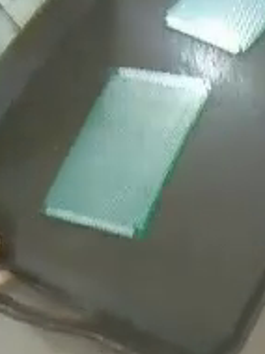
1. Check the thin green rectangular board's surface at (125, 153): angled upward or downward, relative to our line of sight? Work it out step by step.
Normal (right, down, forward): (-0.33, -0.50, -0.80)
Result: upward
